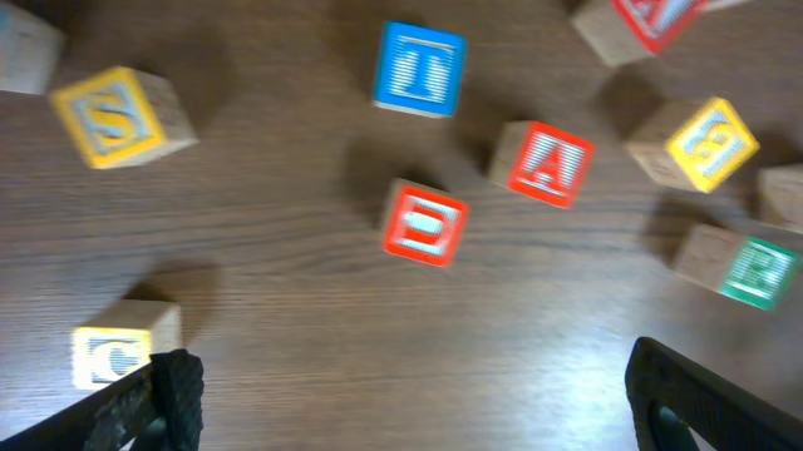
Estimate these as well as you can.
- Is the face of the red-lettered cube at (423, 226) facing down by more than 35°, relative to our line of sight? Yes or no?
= no
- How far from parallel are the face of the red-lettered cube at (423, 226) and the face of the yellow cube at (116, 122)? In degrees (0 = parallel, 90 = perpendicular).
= 0°
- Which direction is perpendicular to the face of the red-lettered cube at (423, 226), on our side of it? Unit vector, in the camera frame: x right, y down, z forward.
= x=0.08, y=0.23, z=-0.97
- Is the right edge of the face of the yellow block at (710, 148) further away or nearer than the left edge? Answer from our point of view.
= further away
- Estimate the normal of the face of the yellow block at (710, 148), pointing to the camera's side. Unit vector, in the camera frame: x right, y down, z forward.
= x=0.09, y=0.24, z=-0.97
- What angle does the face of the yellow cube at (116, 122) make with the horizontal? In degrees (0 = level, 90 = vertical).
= 1°
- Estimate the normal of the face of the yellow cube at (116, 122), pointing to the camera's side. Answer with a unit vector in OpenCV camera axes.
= x=0.08, y=0.23, z=-0.97
